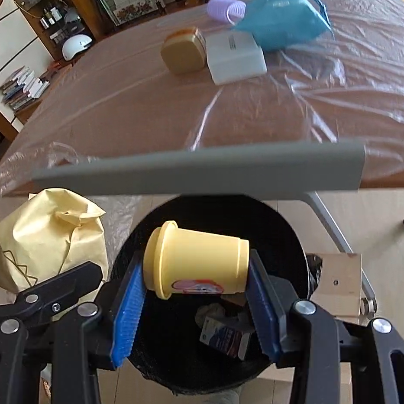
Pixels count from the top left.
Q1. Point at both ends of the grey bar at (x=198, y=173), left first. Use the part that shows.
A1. (x=30, y=183) and (x=366, y=169)

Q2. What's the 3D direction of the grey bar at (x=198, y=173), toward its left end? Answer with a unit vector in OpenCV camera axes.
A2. [-0.93, 0.00, 0.36]

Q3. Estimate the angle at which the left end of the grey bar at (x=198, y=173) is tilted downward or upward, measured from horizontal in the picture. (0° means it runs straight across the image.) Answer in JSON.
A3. {"direction": "down", "degrees": 2}

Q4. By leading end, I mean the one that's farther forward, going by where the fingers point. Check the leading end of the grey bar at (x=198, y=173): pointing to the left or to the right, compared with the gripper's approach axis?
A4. Left.

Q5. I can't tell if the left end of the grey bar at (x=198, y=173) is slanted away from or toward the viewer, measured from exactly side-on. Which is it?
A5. Away.

